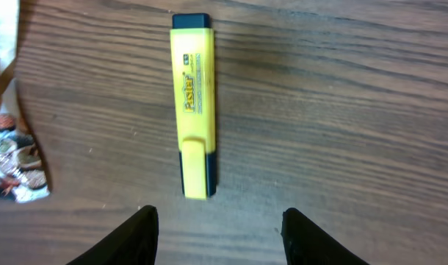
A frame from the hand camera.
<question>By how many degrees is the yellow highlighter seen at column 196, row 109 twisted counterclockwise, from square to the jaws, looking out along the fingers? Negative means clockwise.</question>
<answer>0</answer>
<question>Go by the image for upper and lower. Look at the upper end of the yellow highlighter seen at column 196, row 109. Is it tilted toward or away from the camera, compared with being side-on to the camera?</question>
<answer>Toward</answer>
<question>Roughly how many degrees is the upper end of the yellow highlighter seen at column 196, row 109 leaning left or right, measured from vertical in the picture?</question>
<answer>2° left</answer>
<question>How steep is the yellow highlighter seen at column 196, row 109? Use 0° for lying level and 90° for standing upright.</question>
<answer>1°</answer>
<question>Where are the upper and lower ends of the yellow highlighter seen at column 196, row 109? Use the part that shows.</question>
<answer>column 192, row 13 and column 199, row 199</answer>
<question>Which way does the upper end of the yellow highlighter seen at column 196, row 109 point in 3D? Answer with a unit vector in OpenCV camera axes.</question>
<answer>(0.00, -0.95, -0.32)</answer>
